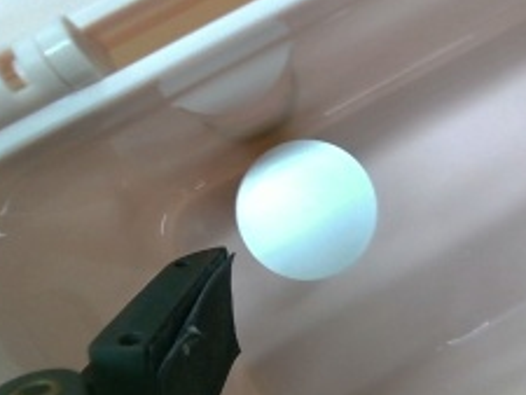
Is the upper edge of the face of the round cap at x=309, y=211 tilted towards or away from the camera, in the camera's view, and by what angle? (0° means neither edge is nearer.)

towards the camera by 7 deg

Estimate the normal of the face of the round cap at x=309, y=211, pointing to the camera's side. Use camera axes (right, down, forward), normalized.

(-0.11, 0.09, -0.99)

